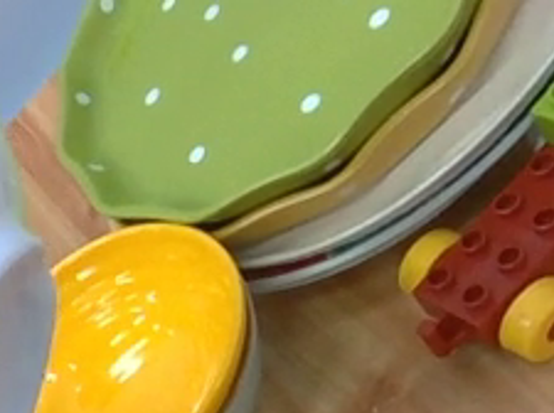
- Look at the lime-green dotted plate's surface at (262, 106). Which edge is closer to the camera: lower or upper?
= Lower.
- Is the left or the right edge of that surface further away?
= Left.
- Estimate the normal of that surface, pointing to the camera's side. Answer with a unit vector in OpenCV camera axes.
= x=-0.52, y=-0.50, z=-0.69
